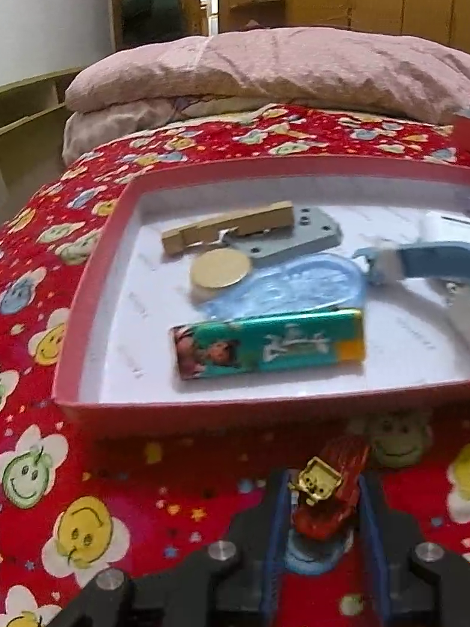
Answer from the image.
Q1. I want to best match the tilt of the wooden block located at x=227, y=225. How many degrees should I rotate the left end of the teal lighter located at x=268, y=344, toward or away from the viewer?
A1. turn it away from the viewer by 7°

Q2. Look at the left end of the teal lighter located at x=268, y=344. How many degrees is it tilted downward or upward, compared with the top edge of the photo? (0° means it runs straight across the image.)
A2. downward by 6°

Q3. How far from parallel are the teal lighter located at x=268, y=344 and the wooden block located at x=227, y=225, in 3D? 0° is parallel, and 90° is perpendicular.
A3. 8°

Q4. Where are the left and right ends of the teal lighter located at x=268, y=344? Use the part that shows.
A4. x=174, y=355 and x=364, y=336

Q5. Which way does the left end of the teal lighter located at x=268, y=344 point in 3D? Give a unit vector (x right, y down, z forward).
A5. x=-0.99, y=0.10, z=0.05

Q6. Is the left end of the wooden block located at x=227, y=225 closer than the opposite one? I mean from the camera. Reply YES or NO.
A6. NO

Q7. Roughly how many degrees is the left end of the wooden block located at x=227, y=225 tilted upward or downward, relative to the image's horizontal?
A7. downward by 12°

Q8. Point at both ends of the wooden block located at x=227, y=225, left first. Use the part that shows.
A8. x=162, y=242 and x=293, y=213

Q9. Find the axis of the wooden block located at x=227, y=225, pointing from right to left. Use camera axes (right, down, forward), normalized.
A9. x=-0.97, y=0.18, z=0.17

